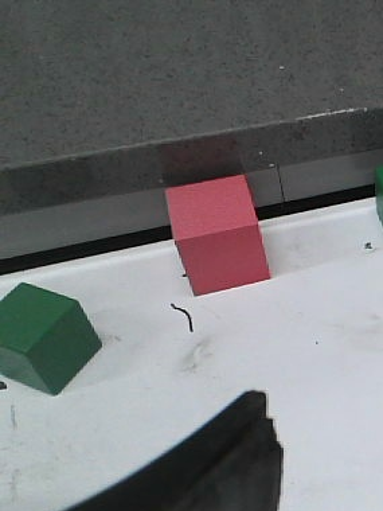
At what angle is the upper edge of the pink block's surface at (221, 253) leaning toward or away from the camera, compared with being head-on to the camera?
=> Toward the camera by 43°.
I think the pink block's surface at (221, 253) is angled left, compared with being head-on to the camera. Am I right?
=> No.
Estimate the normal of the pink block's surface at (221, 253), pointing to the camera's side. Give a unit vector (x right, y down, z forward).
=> [0.11, 0.68, -0.72]
